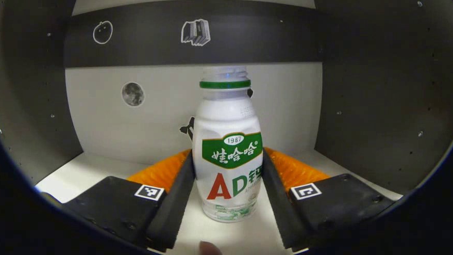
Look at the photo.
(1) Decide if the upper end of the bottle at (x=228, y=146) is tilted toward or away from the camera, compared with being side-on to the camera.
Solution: Toward
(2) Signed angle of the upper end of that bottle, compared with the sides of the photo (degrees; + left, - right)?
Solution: 5
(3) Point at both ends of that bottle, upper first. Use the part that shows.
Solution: (x=222, y=66) and (x=234, y=222)
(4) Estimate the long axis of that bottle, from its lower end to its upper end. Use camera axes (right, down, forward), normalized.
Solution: (-0.06, -0.95, -0.29)
